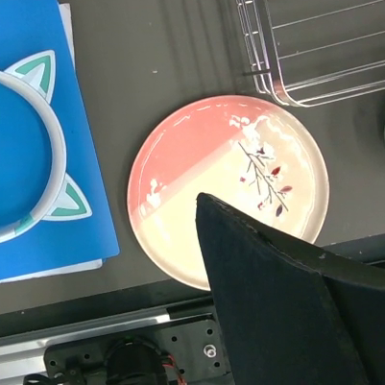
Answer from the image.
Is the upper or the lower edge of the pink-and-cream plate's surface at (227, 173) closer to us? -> The upper edge.
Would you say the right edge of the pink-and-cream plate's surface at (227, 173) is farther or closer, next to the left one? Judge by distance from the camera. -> Farther.
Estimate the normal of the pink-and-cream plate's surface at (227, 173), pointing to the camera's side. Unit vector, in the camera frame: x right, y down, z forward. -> (0.24, 0.21, -0.95)
